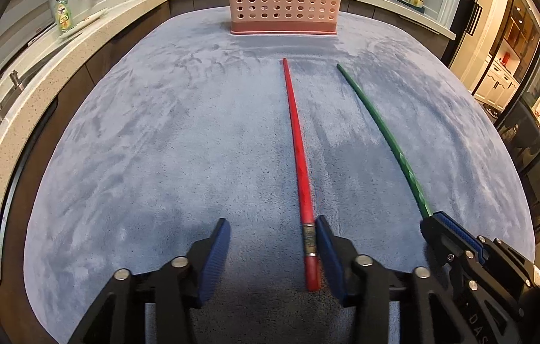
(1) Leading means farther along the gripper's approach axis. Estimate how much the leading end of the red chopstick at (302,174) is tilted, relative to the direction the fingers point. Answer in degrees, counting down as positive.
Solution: -42
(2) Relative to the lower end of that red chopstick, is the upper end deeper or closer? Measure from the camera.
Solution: Deeper
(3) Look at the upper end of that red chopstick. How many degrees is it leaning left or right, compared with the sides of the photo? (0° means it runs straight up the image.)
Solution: 7° left
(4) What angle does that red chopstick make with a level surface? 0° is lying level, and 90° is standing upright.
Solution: 0°
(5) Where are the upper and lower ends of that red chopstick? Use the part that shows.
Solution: (283,58) and (313,291)
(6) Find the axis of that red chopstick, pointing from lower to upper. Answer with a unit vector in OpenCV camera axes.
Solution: x=-0.03, y=-0.85, z=0.52
